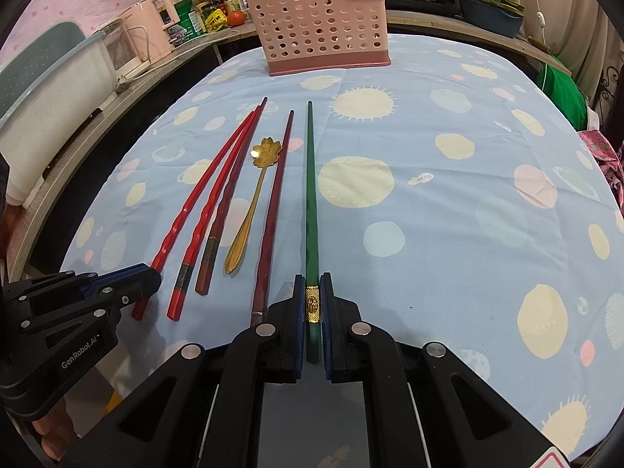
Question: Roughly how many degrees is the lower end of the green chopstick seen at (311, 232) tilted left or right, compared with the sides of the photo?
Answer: 1° right

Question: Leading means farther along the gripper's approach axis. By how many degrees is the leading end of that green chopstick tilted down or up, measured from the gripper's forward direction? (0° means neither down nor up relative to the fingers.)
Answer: 38° up

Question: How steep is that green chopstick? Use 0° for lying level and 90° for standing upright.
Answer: 3°

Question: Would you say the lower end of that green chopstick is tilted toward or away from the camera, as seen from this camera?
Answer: toward the camera

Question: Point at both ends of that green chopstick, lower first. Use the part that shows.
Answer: (313, 363) and (310, 101)

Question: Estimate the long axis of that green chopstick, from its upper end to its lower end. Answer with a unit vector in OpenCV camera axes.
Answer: x=0.01, y=0.82, z=-0.57

